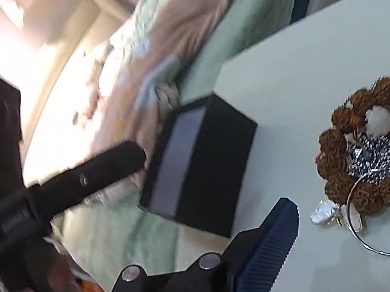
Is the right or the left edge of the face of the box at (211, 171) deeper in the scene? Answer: right
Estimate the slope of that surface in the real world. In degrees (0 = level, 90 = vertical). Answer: 88°
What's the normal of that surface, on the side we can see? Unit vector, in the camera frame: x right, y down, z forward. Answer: [0.48, -0.07, -0.87]
